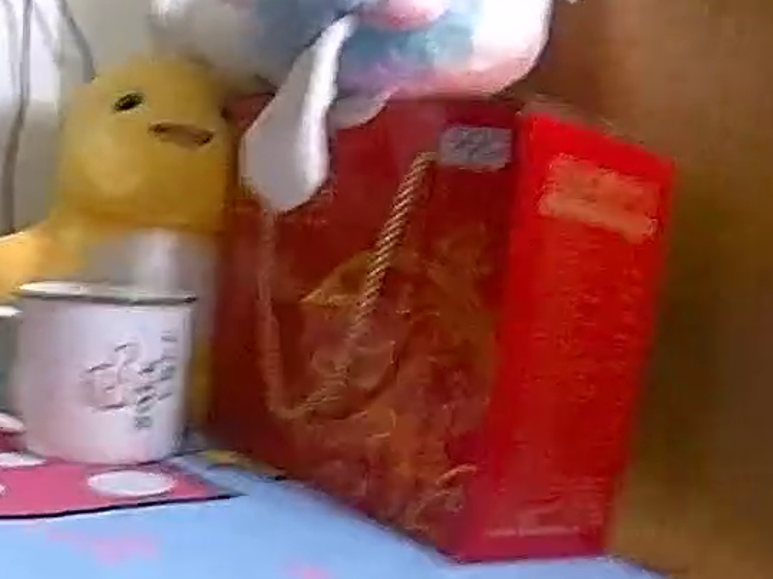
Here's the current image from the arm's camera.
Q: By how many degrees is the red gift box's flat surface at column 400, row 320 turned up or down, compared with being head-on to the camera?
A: 4° up
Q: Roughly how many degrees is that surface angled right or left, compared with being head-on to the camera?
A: 47° left
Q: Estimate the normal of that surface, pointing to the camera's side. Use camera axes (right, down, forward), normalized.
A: x=-0.74, y=-0.06, z=-0.67
